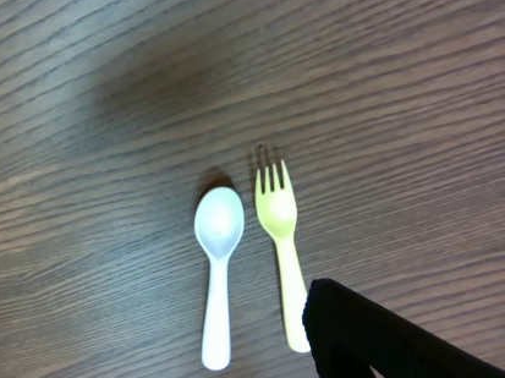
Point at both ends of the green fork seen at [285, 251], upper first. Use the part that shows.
[269, 162] and [302, 351]
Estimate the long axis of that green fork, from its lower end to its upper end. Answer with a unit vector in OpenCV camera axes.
[-0.15, -0.89, -0.43]
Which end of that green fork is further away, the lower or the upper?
the lower end
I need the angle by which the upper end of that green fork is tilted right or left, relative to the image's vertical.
left by 10°
